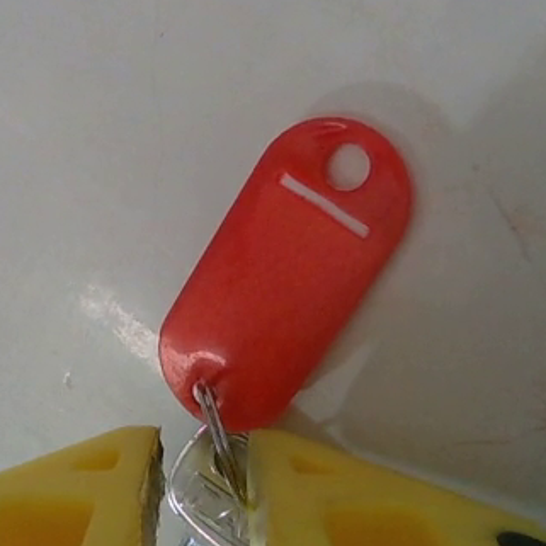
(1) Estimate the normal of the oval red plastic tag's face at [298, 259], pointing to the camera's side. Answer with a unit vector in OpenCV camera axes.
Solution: x=-0.29, y=0.06, z=-0.95
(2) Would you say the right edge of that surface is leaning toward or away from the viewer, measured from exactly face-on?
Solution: Toward
